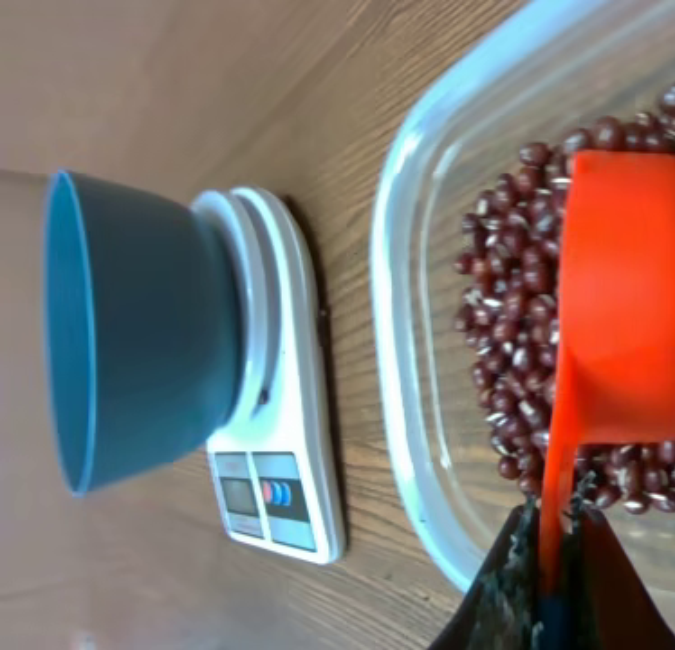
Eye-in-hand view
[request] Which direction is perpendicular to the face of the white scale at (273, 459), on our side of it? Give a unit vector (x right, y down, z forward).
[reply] (-0.88, 0.09, -0.46)
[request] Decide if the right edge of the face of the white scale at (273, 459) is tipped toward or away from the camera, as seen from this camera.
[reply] toward
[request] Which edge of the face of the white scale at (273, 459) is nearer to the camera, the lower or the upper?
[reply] upper
